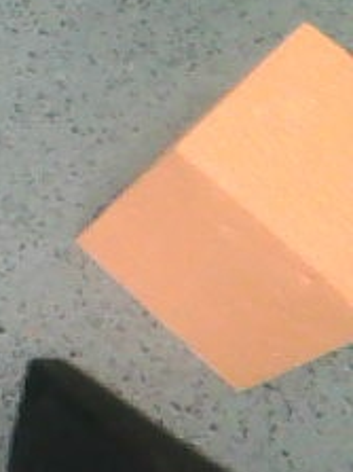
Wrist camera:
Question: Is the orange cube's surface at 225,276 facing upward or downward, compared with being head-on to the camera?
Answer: Down

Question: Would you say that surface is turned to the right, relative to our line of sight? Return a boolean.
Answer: False

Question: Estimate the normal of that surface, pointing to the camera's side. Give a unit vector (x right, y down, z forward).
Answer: (-0.54, 0.59, -0.61)

